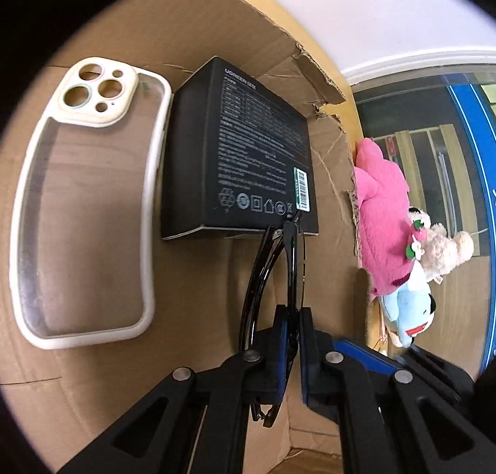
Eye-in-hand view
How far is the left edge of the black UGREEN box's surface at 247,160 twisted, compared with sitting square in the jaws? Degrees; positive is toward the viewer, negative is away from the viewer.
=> 54
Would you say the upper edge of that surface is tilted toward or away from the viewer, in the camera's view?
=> away
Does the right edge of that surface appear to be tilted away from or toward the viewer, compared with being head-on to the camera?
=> away
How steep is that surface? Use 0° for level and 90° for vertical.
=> 0 deg
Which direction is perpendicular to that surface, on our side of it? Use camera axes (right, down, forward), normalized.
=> (0.69, -0.11, -0.72)
